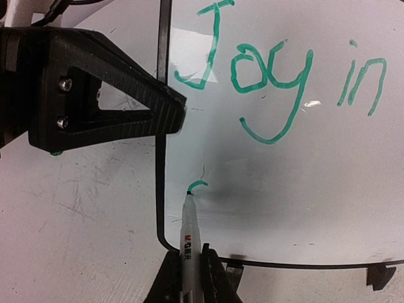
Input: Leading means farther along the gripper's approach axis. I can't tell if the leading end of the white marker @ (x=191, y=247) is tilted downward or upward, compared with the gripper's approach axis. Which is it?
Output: Down.
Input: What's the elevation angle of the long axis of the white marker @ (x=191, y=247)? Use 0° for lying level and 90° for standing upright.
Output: 41°.
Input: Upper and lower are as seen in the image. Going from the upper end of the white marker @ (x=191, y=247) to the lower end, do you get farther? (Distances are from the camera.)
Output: No.
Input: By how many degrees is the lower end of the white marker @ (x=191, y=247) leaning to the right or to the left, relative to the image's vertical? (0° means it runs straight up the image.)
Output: Right by 2°.
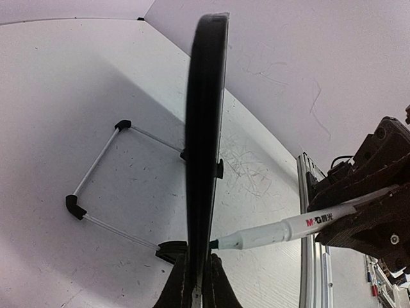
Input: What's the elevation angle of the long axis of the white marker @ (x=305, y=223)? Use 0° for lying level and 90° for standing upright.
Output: 38°.
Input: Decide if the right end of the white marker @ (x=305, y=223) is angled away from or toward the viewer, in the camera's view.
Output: Away.
